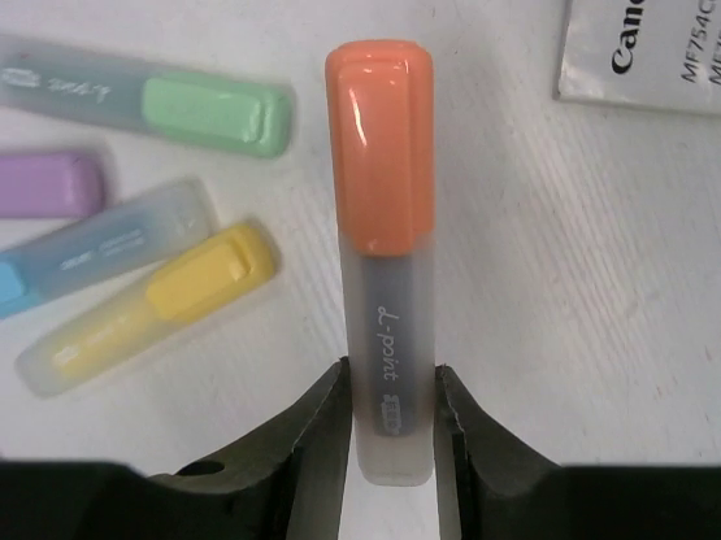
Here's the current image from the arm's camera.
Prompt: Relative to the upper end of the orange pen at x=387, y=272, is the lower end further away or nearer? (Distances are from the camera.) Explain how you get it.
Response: Ends: lower x=397, y=487; upper x=376, y=41
Axis, upper to lower (right, down, forward): [0.06, 0.93, 0.36]
Result: Further away.

